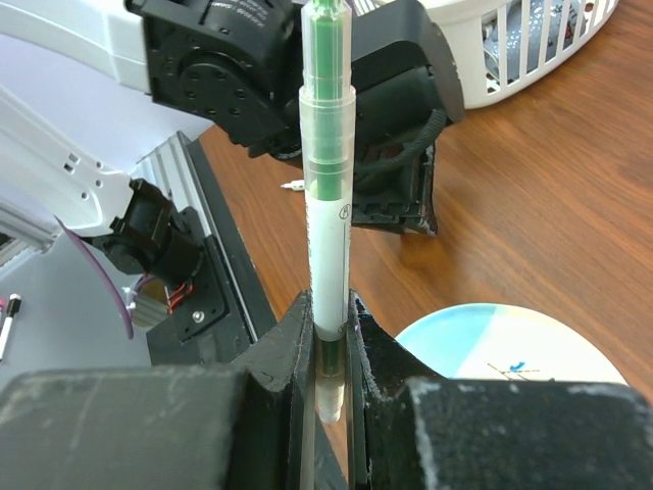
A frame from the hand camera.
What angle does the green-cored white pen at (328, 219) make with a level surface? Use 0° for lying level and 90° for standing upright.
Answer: 58 degrees
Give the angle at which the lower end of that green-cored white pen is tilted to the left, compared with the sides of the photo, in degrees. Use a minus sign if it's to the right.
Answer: -1
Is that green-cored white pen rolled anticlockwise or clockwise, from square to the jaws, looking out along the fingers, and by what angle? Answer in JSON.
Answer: {"direction": "none", "degrees": 0}
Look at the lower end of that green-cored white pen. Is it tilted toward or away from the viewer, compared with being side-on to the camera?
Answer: Away
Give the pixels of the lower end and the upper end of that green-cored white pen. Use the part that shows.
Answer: (330, 422) and (326, 0)
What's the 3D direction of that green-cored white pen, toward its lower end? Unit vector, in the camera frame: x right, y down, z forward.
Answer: x=0.01, y=0.80, z=0.60
